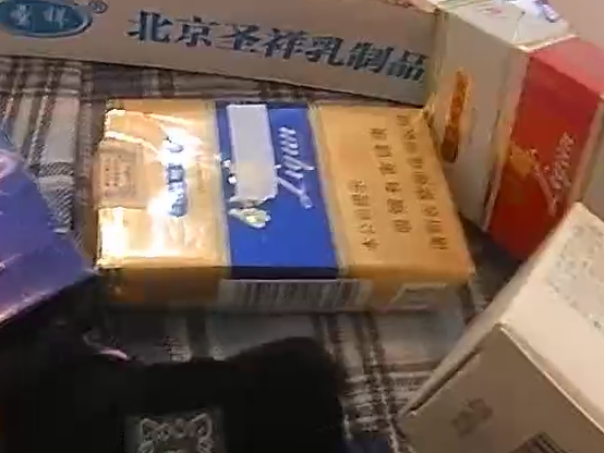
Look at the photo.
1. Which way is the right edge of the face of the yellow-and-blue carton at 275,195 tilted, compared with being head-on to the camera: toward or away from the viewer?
away from the viewer
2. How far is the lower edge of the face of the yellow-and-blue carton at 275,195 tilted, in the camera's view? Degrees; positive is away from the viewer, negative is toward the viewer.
-36
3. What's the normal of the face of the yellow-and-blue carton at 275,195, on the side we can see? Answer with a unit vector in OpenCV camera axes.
(0.23, -0.55, -0.81)
